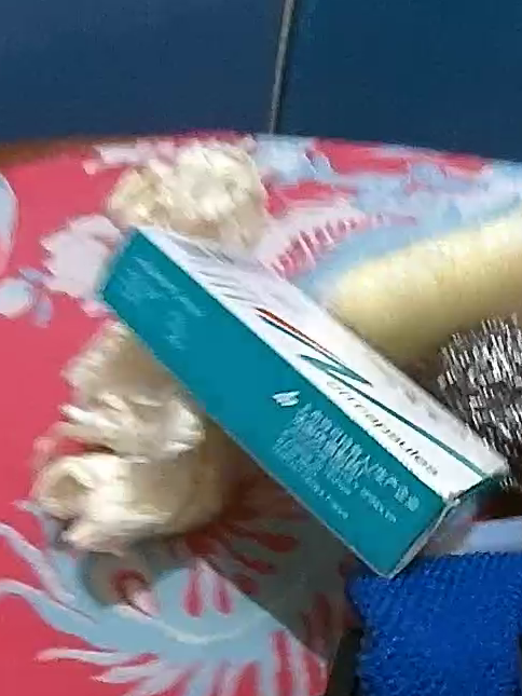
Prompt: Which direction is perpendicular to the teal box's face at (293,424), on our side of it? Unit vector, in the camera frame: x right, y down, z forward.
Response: x=-0.45, y=0.00, z=-0.90

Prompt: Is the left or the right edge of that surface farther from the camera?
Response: Left

